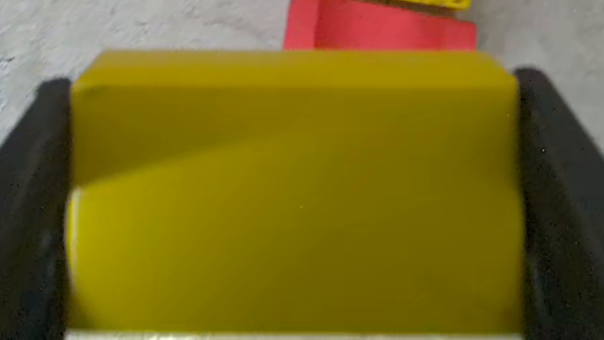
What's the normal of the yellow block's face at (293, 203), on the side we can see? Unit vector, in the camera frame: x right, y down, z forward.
[0.02, 0.33, -0.94]
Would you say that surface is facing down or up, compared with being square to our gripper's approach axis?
up
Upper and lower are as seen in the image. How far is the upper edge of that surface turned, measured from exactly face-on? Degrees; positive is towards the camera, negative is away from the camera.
21
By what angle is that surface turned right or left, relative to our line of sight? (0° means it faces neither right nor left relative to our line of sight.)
right by 1 degree
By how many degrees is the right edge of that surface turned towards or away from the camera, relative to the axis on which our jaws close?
towards by 1 degree
